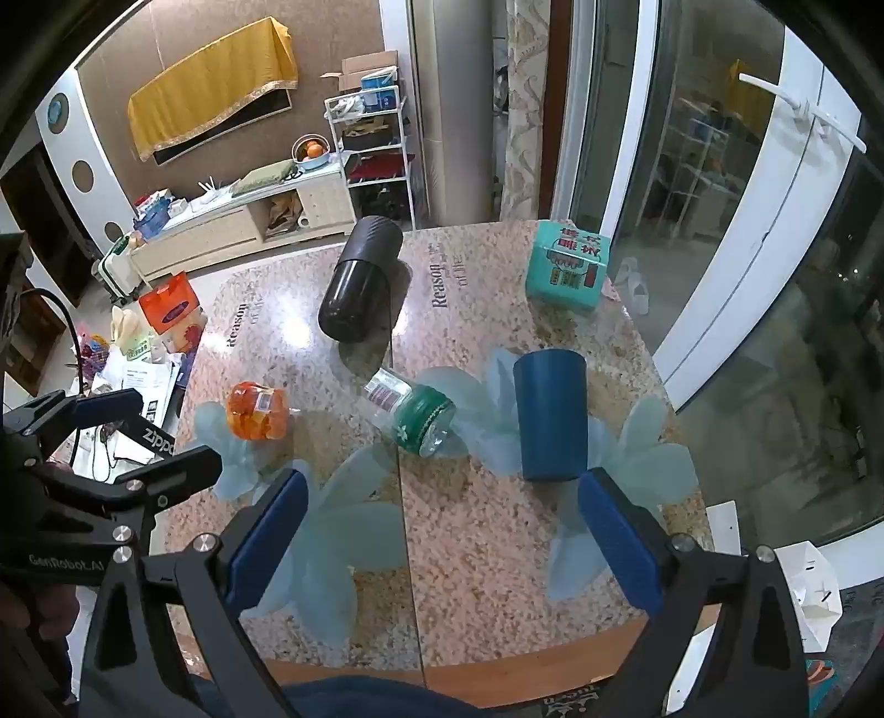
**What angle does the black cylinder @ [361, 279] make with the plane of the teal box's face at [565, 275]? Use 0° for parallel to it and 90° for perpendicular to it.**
51 degrees

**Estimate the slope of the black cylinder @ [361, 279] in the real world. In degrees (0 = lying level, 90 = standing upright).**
9 degrees

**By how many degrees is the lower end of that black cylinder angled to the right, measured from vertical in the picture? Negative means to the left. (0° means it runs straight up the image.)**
-18

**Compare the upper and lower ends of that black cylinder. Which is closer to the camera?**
the lower end

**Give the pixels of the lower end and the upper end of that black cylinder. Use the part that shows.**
[342, 342] and [383, 217]

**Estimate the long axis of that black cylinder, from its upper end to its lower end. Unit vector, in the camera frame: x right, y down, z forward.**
x=-0.14, y=0.91, z=-0.40

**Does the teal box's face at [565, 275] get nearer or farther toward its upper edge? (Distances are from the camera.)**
nearer

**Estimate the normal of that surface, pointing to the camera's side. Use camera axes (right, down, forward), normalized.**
x=-0.37, y=0.44, z=-0.82

